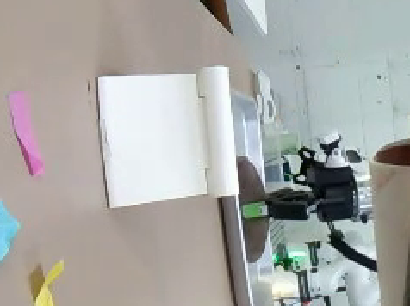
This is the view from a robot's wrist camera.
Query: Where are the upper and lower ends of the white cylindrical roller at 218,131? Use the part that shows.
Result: 214,67 and 224,196
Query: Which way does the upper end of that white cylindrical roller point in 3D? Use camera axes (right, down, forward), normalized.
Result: [-0.09, -1.00, 0.02]
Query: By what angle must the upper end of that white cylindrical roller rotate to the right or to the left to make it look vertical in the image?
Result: Turn it right by 5 deg
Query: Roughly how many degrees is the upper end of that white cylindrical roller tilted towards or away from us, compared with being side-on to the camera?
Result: Away by 3 deg
